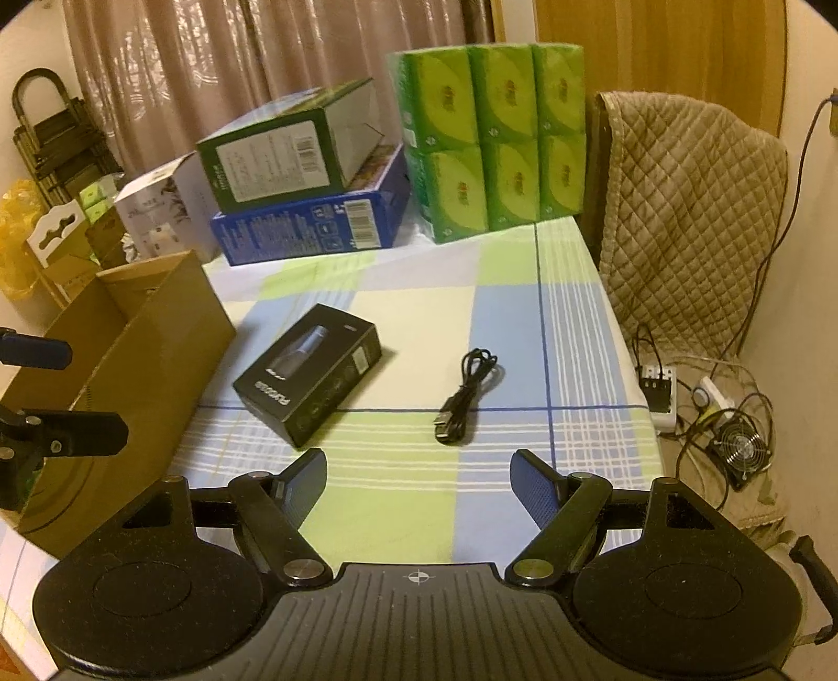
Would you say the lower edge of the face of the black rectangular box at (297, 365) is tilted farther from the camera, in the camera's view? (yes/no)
No.
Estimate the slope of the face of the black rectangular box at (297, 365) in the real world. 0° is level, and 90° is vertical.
1°.
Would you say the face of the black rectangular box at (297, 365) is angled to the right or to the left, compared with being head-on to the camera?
To the left.
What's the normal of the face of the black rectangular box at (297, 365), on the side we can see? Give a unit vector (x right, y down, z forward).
x=-0.13, y=-0.69, z=-0.71
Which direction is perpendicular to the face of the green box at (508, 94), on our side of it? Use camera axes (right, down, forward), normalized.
x=0.24, y=0.63, z=-0.74
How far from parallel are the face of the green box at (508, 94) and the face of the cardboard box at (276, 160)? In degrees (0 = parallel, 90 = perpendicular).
21°.
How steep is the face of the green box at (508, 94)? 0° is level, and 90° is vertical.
88°.
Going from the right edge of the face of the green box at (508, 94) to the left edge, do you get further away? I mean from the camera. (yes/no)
No.
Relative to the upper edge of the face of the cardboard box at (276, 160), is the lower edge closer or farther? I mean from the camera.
Farther.
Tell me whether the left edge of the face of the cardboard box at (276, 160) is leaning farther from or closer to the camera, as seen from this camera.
Farther from the camera.
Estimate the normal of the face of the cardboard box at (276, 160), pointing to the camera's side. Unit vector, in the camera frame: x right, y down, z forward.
x=-0.11, y=0.72, z=-0.68
